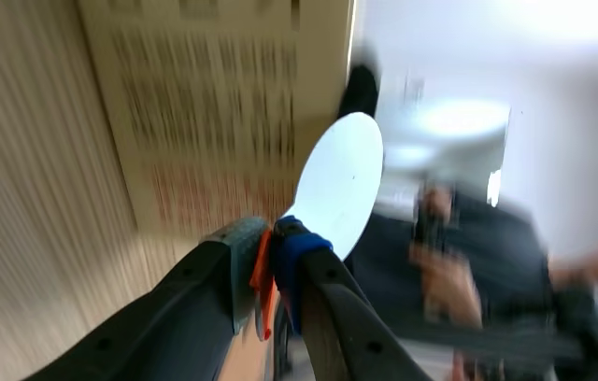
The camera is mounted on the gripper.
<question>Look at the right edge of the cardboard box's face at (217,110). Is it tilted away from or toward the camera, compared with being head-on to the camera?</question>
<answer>Toward</answer>
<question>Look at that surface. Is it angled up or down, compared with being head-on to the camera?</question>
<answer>Down</answer>
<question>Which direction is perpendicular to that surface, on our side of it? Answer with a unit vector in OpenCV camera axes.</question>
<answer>(-0.23, 0.51, -0.83)</answer>
